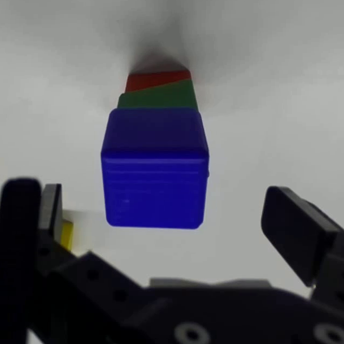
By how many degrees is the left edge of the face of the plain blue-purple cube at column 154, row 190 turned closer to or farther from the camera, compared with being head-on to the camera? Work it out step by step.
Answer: Normal (right, down, forward): [0.04, 0.58, -0.81]
Result: 0°
